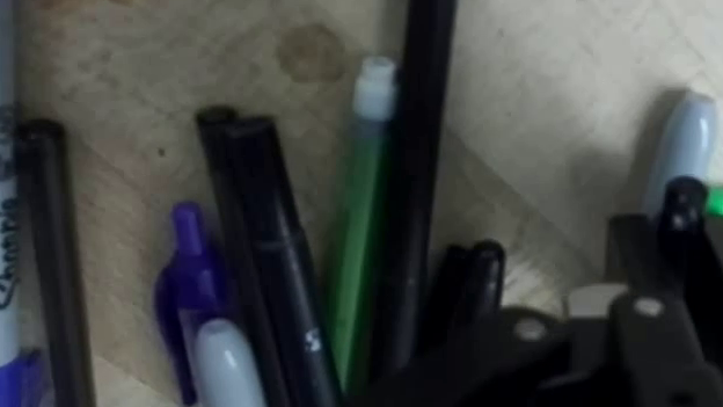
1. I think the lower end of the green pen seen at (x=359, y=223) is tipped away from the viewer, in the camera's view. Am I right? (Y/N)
Y
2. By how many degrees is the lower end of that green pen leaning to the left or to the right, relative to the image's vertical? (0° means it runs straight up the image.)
6° left
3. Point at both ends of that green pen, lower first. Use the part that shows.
(x=342, y=394) and (x=376, y=56)
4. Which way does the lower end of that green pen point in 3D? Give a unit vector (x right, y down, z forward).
(-0.08, 0.87, 0.49)
